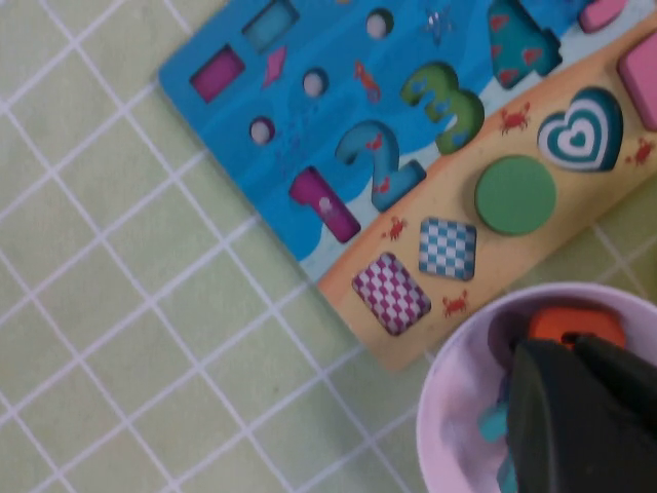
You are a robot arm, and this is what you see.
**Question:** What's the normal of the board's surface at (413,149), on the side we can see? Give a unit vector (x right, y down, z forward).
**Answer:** (-0.17, 0.04, -0.99)

